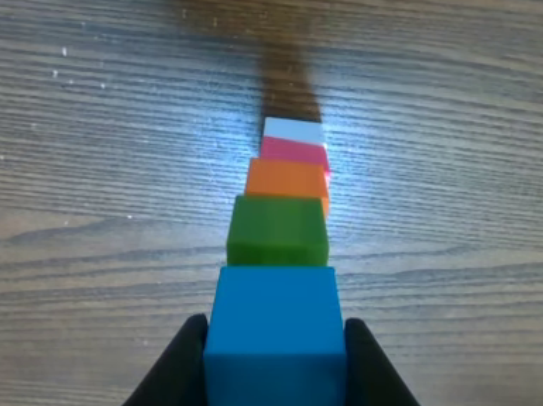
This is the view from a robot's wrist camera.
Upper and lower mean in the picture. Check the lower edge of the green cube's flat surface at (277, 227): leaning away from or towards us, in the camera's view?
Towards.
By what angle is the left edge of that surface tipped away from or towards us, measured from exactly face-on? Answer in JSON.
{"direction": "towards", "degrees": 4}
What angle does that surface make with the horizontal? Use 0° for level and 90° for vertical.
81°.
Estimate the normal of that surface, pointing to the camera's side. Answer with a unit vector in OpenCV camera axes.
(0.04, -0.81, -0.59)
